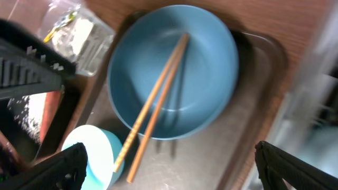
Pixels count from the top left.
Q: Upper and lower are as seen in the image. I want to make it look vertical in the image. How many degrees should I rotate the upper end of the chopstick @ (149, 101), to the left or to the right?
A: Turn it left by 28°
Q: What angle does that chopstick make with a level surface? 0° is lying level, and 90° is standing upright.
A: 14°
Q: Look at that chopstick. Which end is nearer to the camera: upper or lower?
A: Lower
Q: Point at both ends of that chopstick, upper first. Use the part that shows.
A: (184, 35) and (113, 171)
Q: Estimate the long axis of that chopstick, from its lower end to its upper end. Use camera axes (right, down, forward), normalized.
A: [0.43, -0.87, 0.26]
